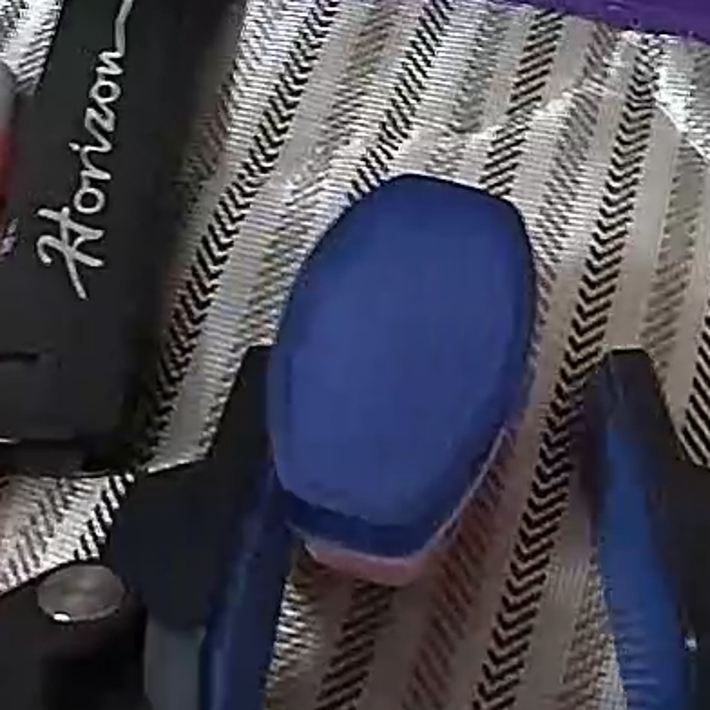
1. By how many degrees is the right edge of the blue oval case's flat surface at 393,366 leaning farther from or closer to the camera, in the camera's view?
6 deg closer.
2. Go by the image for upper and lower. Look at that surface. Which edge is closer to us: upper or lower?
Lower.
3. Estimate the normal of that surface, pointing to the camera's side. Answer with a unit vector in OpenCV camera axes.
x=-0.13, y=-0.34, z=-0.93
